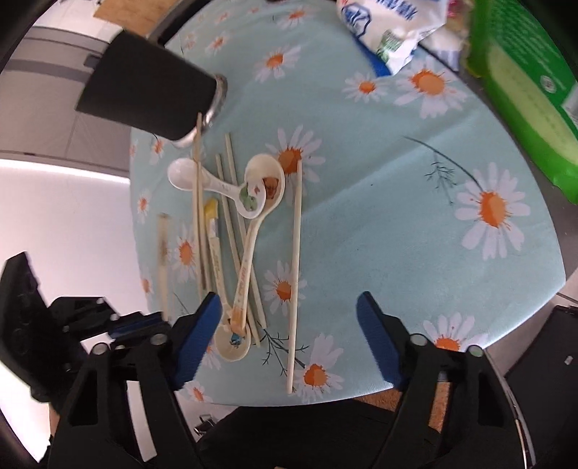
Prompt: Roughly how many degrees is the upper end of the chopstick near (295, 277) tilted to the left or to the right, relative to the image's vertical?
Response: 2 degrees right

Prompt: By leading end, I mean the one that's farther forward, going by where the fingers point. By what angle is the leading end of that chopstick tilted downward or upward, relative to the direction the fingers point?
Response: 74 degrees up

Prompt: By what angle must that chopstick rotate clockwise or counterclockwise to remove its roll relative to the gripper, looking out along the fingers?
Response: turn it 2 degrees CCW

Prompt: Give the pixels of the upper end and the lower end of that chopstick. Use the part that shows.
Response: (299, 159) and (289, 393)

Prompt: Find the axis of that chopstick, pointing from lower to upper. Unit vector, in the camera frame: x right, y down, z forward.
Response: [0.04, -1.00, 0.04]

